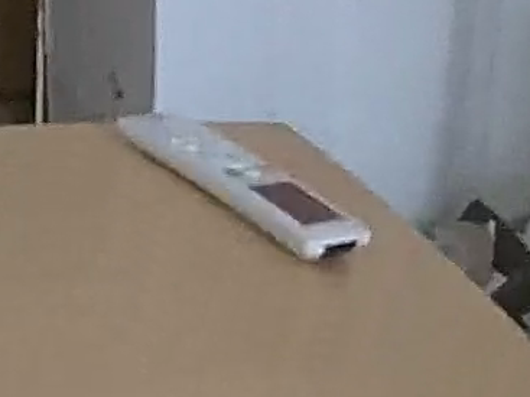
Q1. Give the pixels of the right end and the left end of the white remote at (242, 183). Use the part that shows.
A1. (358, 260) and (122, 112)

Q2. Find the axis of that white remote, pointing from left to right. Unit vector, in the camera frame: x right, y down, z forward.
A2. x=0.63, y=0.37, z=-0.68

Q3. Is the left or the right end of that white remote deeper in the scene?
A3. Left

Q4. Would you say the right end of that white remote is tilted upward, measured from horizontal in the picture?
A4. No

